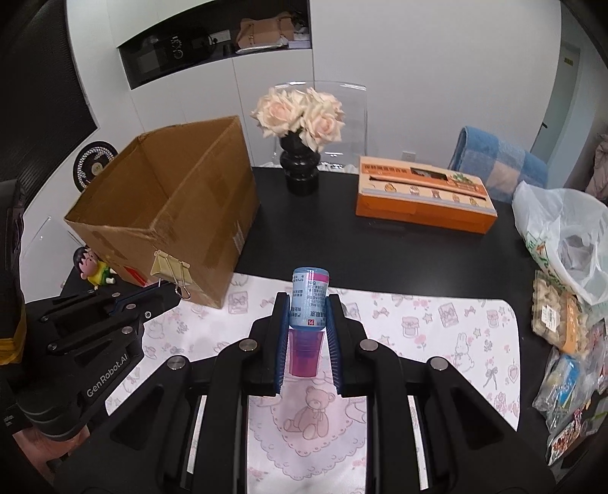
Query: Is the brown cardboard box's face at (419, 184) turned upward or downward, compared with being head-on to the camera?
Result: Up.
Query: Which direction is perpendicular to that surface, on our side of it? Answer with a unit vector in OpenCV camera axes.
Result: (-0.07, -0.56, -0.82)
